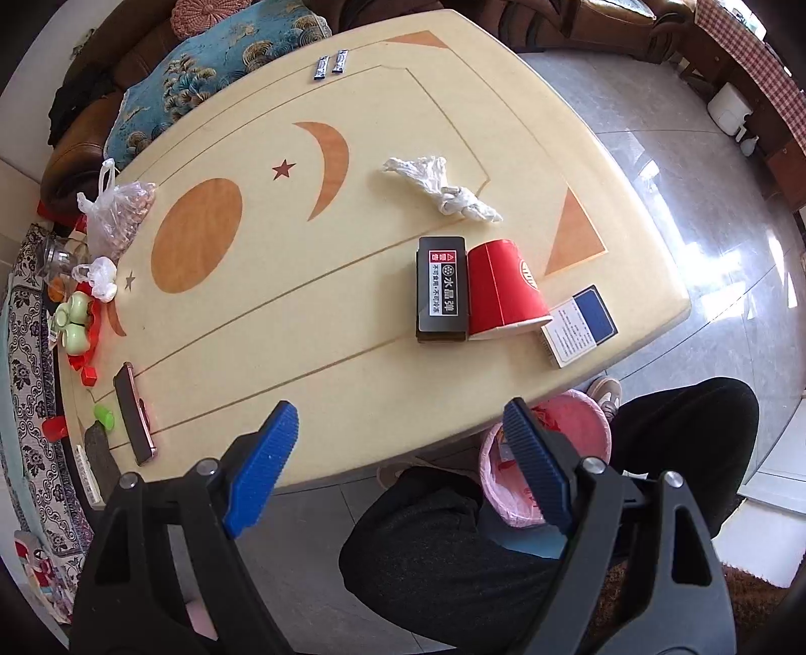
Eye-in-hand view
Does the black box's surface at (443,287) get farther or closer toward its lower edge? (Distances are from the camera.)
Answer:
Closer.
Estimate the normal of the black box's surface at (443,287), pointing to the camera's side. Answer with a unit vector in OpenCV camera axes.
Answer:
x=-0.10, y=-0.15, z=-0.98
